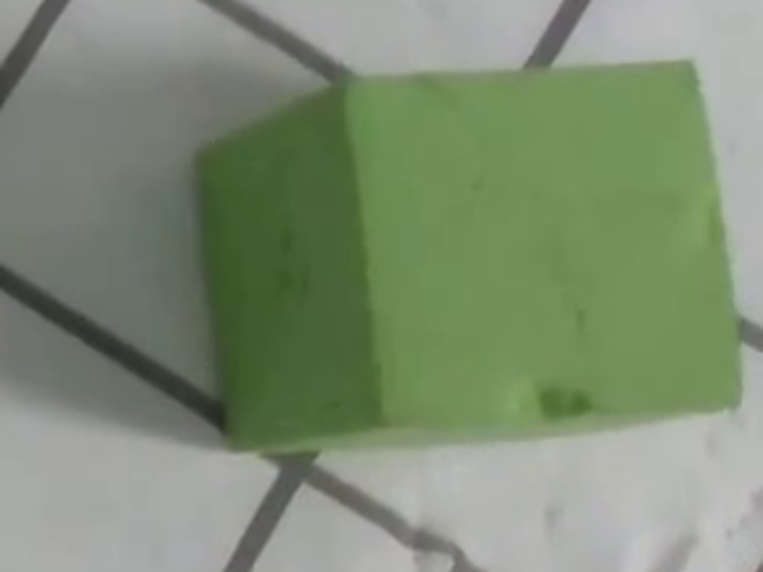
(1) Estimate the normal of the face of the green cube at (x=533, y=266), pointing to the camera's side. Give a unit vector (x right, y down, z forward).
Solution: (0.44, -0.16, -0.88)
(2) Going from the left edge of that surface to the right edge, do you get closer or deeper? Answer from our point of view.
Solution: Deeper
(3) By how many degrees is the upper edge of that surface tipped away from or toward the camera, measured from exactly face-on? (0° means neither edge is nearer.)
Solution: Away from the camera by 11 degrees
